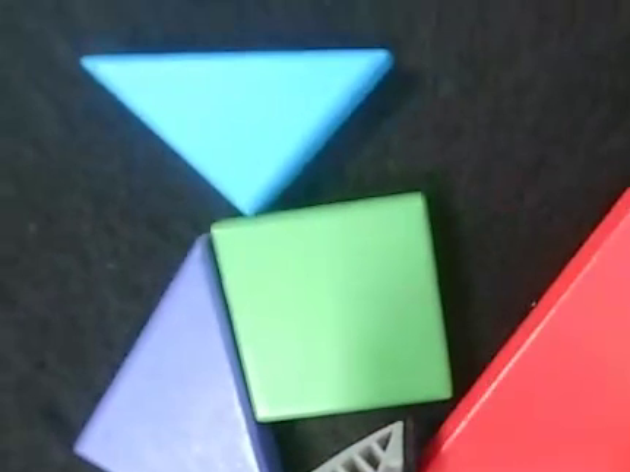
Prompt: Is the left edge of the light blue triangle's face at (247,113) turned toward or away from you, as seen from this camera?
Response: away from me

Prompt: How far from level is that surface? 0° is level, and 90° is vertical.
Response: 1°

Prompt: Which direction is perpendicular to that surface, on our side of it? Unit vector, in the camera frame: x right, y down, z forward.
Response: (-0.24, 0.16, -0.96)

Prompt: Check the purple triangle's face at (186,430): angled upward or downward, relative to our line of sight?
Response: downward

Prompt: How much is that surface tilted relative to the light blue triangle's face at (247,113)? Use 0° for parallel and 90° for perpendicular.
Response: 3°

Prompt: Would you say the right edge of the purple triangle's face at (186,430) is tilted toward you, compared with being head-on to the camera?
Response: yep

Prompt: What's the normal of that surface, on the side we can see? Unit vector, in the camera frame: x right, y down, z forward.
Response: (-0.18, 0.16, -0.97)

